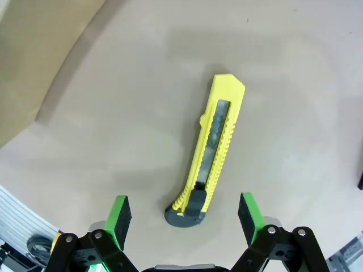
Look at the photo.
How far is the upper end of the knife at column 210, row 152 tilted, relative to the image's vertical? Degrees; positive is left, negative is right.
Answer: -17
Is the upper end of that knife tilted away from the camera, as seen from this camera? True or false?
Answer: False.
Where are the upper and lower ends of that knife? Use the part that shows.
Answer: column 231, row 74 and column 185, row 230
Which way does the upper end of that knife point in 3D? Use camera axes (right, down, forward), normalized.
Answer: x=0.20, y=-0.89, z=-0.41
